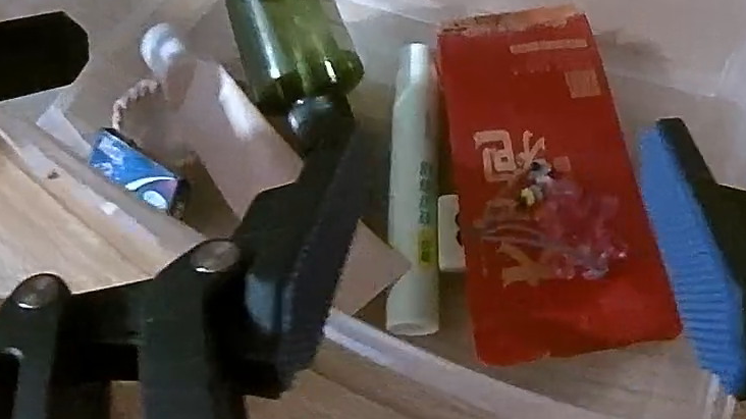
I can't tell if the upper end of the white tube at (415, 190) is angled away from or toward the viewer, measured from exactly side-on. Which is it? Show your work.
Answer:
Ends: upper (416, 43); lower (418, 337)
Axis, lower to upper (right, down, forward): (0.04, -0.89, 0.45)
Result: Away.
